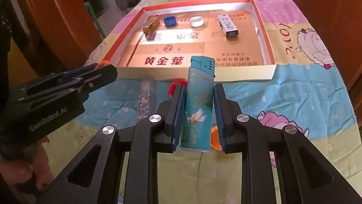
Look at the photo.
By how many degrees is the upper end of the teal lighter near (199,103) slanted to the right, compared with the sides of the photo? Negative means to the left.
4
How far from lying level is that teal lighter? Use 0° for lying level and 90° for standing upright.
12°
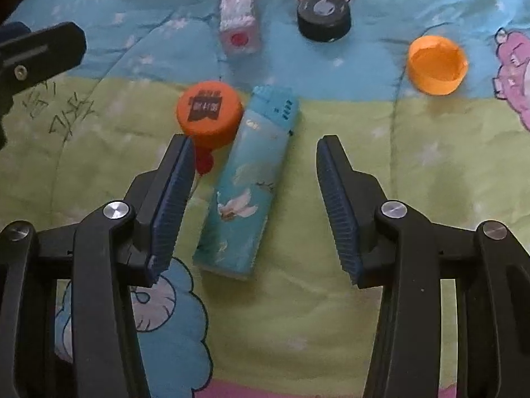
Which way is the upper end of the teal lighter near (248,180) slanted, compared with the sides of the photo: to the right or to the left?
to the right
